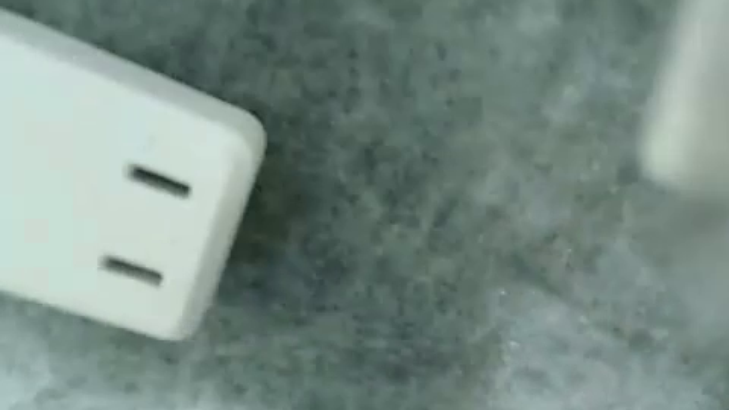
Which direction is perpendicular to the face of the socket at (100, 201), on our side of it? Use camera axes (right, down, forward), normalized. x=-0.01, y=0.31, z=-0.95
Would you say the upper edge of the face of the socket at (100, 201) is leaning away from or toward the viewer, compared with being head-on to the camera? Toward.
